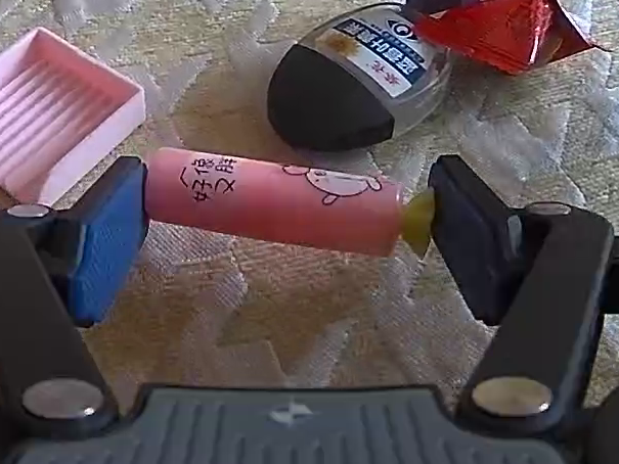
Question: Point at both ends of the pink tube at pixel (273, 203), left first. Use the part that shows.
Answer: (145, 177) and (402, 224)

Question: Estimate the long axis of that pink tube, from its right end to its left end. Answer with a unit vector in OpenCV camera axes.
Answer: [-0.98, -0.18, 0.05]

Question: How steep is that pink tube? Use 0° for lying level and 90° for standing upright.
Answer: 0°

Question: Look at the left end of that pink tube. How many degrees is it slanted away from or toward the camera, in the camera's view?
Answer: 6° away

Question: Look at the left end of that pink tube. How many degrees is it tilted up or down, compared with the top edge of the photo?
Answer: 10° up

